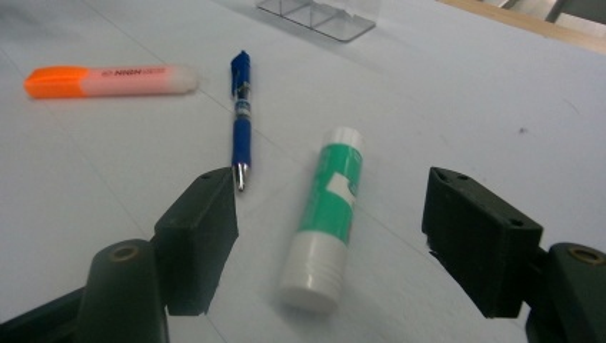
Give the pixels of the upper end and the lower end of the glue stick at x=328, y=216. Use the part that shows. x=349, y=128 and x=305, y=309
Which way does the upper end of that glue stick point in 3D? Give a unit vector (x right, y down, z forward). (0.25, -0.73, 0.63)
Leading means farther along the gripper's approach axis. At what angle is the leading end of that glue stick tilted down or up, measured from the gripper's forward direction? up by 32°
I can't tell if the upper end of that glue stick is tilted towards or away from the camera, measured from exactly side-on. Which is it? away
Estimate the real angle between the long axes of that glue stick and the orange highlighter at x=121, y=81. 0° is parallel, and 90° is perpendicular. 72°
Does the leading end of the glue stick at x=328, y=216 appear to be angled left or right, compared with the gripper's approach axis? right
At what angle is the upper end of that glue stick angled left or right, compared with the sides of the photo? right by 13°
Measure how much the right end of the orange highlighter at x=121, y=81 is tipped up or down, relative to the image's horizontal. up by 1°
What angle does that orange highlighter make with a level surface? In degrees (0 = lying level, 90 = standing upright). 0°
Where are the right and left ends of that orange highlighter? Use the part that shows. x=198, y=80 and x=23, y=82
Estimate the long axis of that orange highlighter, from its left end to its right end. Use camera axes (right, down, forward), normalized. (1.00, -0.03, 0.06)
